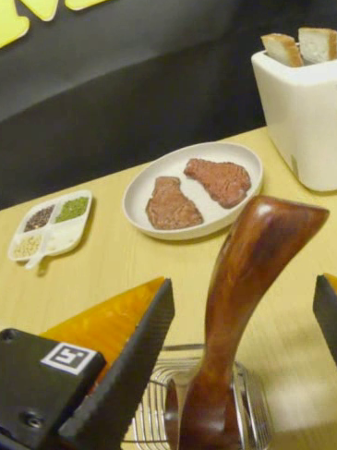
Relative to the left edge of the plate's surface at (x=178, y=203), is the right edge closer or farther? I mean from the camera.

Closer

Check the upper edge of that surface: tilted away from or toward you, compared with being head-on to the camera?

Away

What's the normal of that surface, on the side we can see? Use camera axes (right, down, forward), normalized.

[-0.41, -0.64, -0.64]

